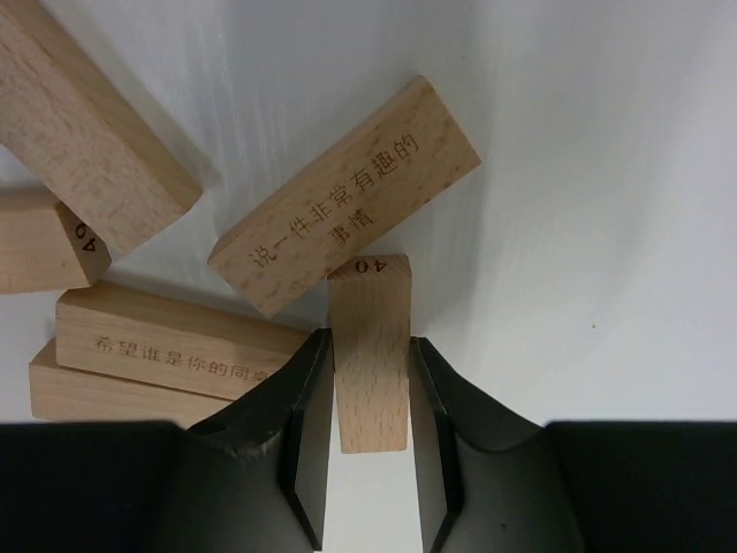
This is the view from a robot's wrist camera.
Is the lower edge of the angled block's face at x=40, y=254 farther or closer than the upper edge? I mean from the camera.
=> Farther
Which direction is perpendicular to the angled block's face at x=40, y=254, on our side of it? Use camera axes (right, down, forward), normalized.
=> (0.08, 0.50, -0.86)
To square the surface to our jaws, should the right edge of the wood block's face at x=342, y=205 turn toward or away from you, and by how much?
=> Turn it 2 degrees toward me
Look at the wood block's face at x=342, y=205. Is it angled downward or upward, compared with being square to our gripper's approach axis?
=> Up
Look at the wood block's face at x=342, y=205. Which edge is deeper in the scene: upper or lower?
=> Lower
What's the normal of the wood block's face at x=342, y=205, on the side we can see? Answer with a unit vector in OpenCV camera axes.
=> (0.04, 0.51, -0.86)
